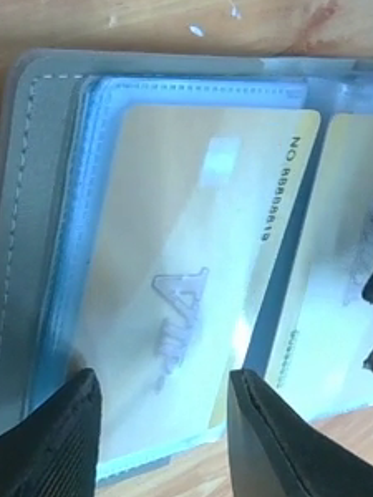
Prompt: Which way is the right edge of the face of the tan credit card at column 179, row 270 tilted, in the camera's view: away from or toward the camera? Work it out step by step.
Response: Normal (right, down, forward): x=0.60, y=0.43, z=-0.68
Result: Away.

